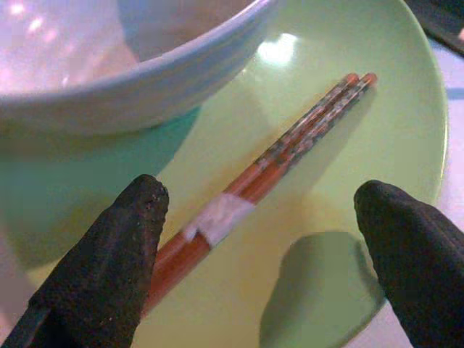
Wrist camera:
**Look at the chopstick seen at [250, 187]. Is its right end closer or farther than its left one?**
Farther.

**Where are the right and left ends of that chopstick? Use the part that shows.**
[369, 69] and [133, 304]

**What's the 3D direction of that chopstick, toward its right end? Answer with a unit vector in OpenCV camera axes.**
[0.69, -0.65, 0.32]

